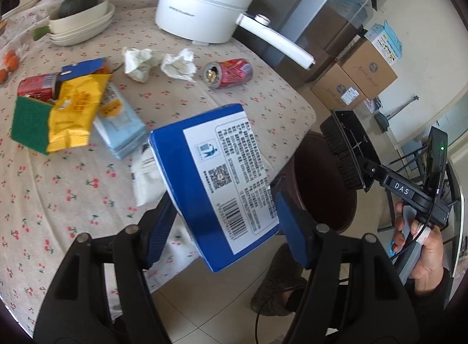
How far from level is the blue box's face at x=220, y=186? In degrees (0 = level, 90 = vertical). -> 28 degrees.
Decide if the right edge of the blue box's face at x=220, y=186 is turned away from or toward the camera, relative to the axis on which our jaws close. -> Away.
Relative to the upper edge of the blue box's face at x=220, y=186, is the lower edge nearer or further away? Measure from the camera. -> Further away.
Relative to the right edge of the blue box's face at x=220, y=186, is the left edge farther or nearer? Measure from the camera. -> Nearer.
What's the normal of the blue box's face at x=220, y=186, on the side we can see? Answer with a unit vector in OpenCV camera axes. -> x=0.46, y=0.14, z=-0.88
